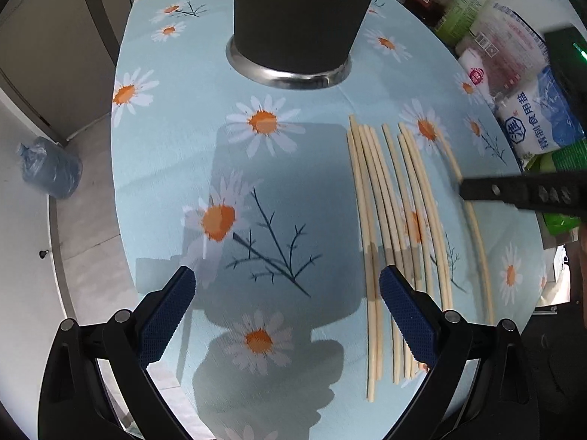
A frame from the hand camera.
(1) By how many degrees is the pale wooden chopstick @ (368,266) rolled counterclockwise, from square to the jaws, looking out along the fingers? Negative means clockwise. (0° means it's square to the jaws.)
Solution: 4
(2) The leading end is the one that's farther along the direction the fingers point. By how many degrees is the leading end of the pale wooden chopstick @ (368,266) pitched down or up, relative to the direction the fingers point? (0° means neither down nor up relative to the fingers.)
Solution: Up by 59 deg.
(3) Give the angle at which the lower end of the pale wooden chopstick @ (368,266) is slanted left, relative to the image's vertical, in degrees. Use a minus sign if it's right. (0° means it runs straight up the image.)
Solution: -5
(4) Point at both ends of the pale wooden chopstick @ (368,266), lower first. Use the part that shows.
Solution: (370,401) and (348,130)
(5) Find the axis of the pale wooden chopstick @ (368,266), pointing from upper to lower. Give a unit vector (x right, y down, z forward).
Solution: x=0.06, y=0.98, z=-0.21
